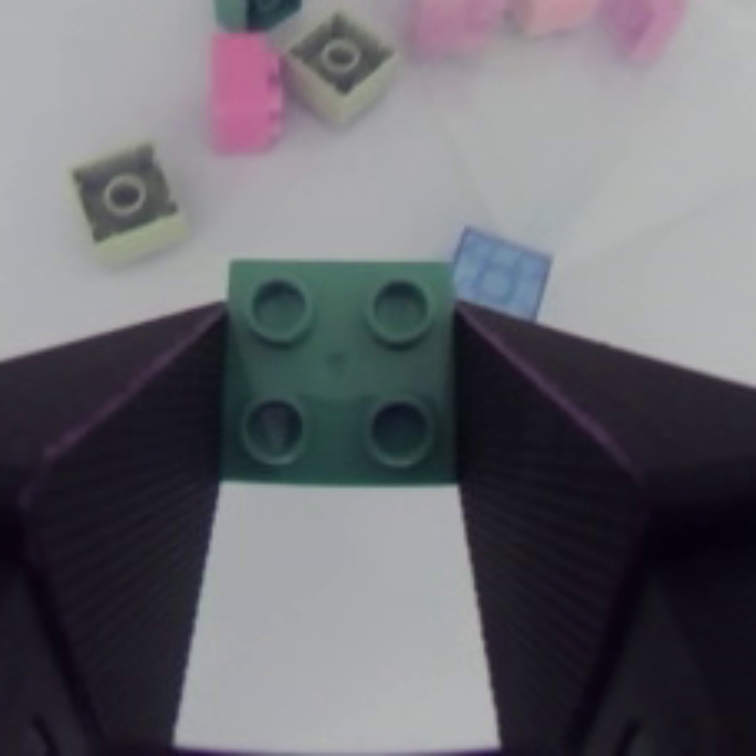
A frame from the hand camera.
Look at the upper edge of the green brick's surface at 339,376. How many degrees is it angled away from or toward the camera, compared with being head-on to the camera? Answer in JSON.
{"direction": "toward", "degrees": 4}
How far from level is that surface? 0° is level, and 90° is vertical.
19°
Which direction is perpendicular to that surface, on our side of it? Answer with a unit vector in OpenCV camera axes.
(0.02, 0.07, -1.00)
